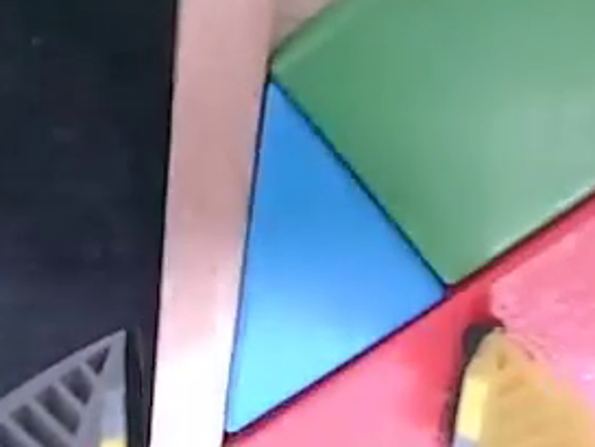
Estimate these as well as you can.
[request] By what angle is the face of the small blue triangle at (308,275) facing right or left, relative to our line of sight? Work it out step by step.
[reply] Normal (right, down, forward): x=0.05, y=0.43, z=-0.90
Result: Right by 4 degrees.
